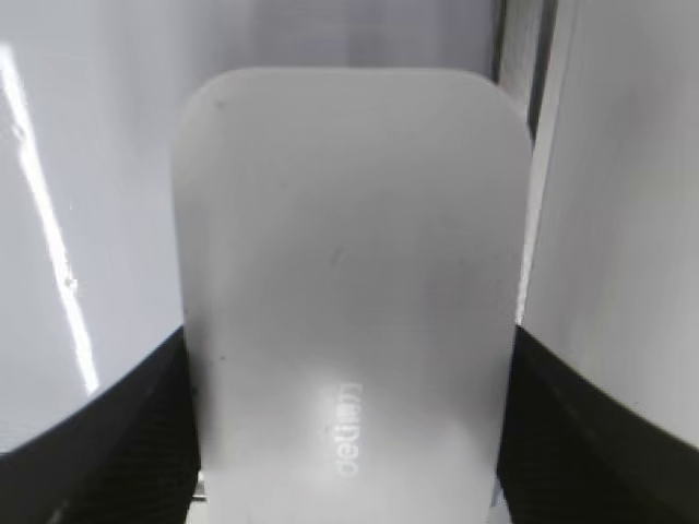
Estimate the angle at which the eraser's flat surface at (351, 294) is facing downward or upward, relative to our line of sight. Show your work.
Normal (right, down, forward): (0.00, 0.36, -0.93)
Result: 24° down.

